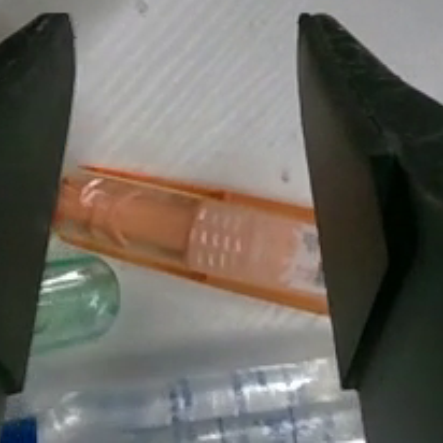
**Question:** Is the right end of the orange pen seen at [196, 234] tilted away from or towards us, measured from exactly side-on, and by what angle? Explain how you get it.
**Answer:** Ends: right [336, 269]; left [58, 199]
Axis, left to right (right, down, forward): x=0.96, y=0.23, z=0.18
Result: away from us by 9°

